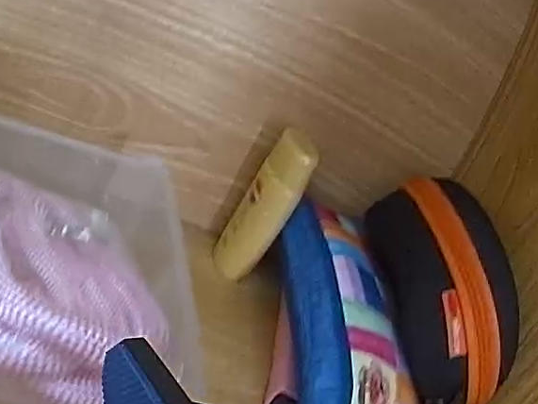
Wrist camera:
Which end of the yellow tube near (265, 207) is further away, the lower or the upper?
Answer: the lower end
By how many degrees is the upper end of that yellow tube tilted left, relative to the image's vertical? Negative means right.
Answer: -30
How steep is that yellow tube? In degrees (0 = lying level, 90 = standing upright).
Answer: 88°
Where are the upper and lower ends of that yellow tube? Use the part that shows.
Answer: (304, 134) and (223, 277)
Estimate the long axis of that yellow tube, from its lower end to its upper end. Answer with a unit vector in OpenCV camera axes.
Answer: [0.48, -0.78, -0.40]
